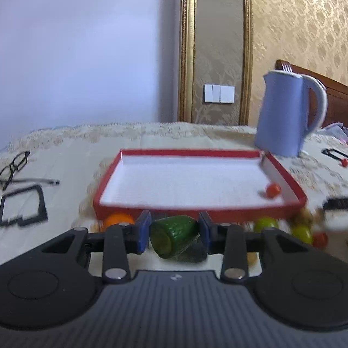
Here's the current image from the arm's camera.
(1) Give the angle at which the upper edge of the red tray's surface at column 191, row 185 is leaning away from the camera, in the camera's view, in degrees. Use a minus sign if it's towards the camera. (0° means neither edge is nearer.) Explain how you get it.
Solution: Normal (right, down, forward): x=0.03, y=-0.86, z=-0.51
Result: 56
